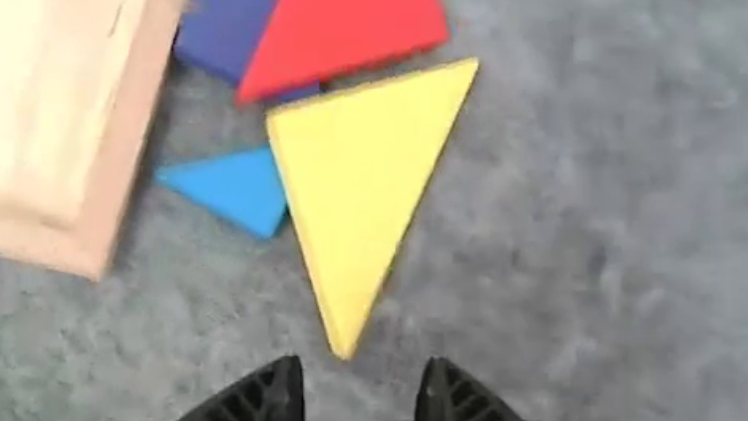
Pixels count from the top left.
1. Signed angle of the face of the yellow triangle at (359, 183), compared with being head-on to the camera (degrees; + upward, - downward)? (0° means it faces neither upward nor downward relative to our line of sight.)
7
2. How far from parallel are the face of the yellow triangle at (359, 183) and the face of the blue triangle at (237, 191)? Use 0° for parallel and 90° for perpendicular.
2 degrees.
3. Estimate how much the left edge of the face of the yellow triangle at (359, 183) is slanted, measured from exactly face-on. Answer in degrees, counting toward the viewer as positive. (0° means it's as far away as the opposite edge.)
18
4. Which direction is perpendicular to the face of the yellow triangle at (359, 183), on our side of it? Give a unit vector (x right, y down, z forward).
[0.33, -0.08, -0.94]
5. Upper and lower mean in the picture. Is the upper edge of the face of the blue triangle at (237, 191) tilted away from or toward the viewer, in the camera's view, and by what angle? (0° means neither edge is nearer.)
Away by 6 degrees.
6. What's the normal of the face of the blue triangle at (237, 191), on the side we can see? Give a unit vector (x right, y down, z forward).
[0.29, -0.08, -0.95]
